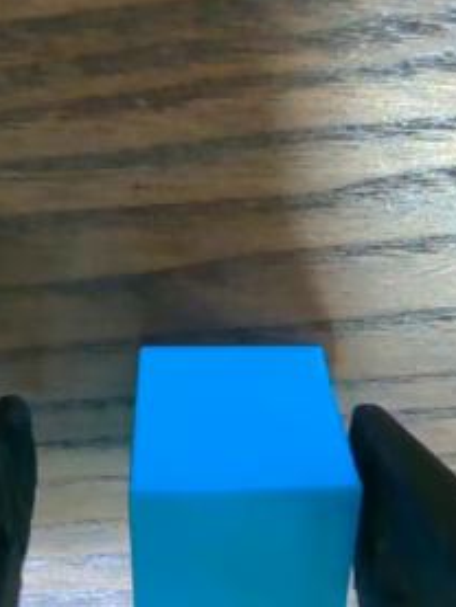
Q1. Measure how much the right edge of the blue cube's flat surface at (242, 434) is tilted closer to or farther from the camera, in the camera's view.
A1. Farther from the camera by 4°

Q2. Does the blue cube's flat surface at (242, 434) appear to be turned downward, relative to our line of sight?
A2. No

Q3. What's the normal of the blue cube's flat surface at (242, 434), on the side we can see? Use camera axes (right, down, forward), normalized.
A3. x=0.03, y=-0.86, z=-0.51

